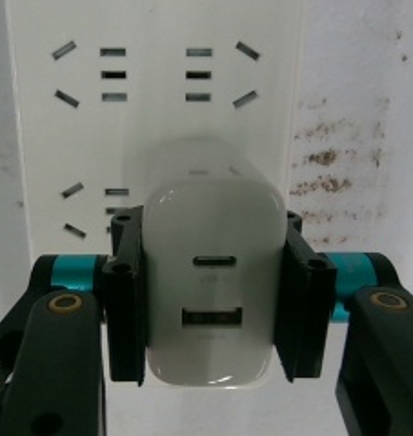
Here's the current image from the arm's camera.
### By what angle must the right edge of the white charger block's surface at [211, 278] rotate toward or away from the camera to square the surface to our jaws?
turn it toward the camera by 1 deg

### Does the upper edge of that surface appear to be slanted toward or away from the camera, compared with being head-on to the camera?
toward

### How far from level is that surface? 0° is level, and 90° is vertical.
1 deg

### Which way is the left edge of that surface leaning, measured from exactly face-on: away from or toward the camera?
toward

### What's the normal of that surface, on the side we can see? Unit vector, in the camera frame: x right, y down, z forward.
x=0.12, y=0.28, z=-0.95

